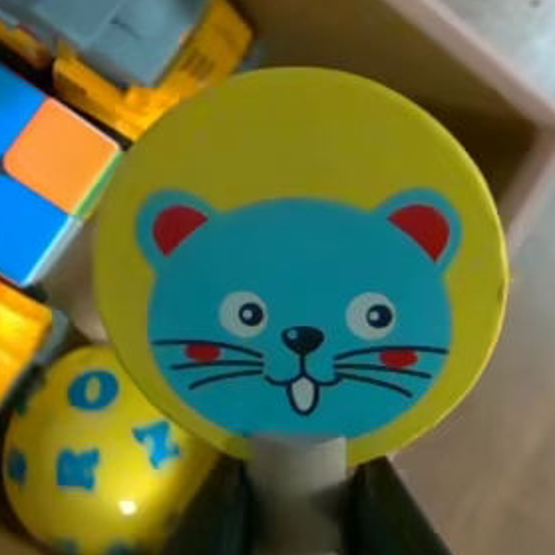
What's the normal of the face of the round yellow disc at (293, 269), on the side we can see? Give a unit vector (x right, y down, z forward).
x=-0.13, y=0.14, z=-0.98

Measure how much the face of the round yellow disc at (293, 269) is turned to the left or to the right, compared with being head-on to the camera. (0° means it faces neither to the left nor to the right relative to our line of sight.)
Left by 6 degrees

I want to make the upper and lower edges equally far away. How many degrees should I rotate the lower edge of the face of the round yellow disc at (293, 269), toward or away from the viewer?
Turn it toward the viewer by 7 degrees

